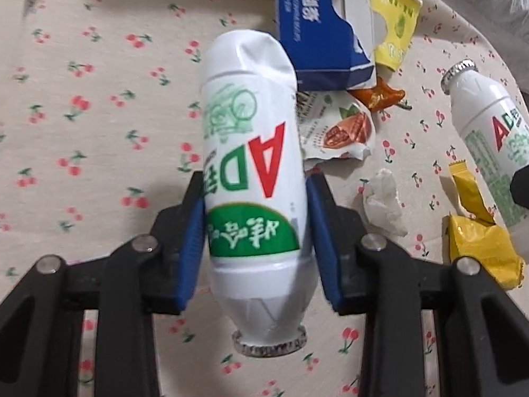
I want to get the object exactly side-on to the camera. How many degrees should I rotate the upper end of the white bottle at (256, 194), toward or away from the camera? turn it 4° toward the camera
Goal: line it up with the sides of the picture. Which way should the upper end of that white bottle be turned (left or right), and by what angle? turn it 5° right
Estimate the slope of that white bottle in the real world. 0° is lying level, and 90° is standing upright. 8°
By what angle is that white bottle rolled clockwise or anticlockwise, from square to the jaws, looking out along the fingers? 6° anticlockwise
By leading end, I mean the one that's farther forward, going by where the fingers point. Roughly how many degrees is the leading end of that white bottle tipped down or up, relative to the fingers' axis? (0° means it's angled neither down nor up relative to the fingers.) 55° up
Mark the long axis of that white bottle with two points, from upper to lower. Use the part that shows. (244, 29) and (270, 356)
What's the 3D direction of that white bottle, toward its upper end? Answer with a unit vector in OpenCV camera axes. x=-0.08, y=-1.00, z=0.05
